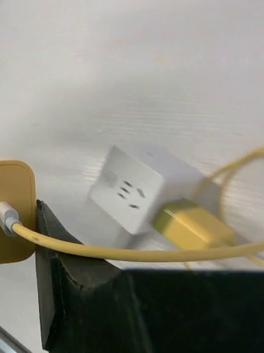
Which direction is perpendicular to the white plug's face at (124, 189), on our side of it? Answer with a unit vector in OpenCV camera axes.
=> x=-0.59, y=0.05, z=-0.81
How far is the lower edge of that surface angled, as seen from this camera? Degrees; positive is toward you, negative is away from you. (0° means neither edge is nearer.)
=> -6
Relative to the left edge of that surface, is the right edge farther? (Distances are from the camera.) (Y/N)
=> N
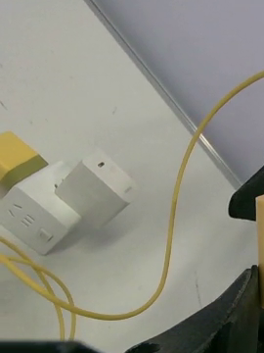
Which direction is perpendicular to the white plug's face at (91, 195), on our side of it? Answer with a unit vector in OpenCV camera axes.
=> x=-0.50, y=0.45, z=-0.74
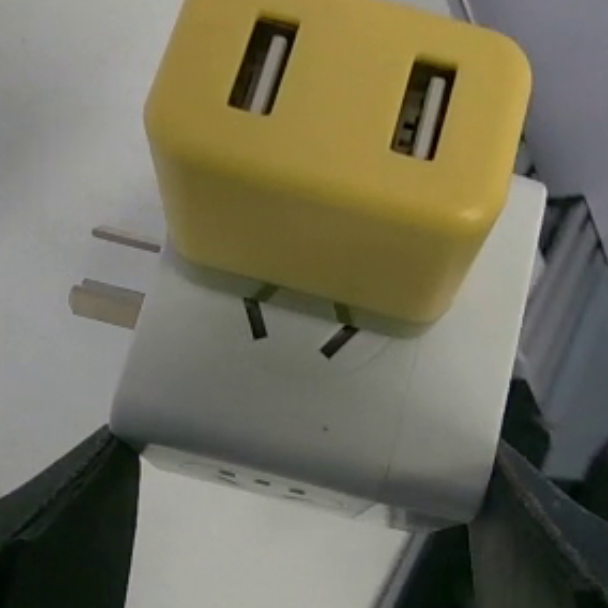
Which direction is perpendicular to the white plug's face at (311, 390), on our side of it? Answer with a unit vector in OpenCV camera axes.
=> x=0.01, y=-0.17, z=-0.98
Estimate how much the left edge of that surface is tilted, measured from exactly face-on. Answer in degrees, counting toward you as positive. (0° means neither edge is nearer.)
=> 1
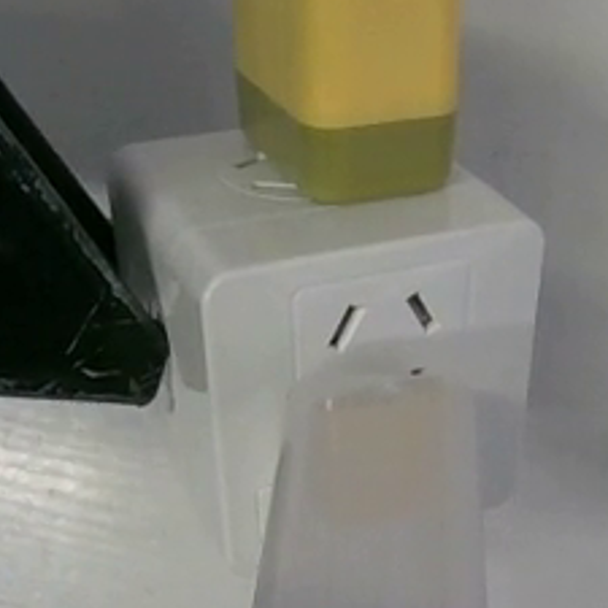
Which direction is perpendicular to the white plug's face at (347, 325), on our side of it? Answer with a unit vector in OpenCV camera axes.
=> x=0.31, y=0.36, z=-0.88
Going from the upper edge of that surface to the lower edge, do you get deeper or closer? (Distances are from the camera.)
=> deeper
